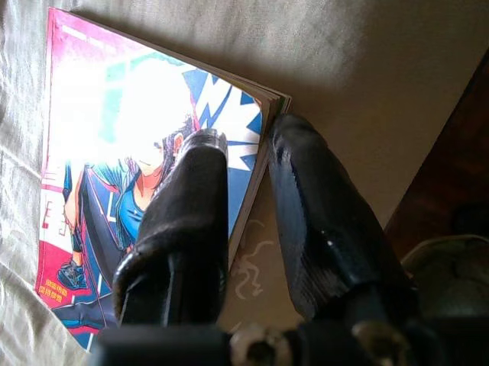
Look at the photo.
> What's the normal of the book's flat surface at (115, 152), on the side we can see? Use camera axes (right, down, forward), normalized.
(-0.53, 0.18, -0.83)
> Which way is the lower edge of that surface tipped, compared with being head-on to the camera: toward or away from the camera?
Away from the camera
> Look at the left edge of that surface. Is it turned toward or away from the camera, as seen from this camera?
Away from the camera
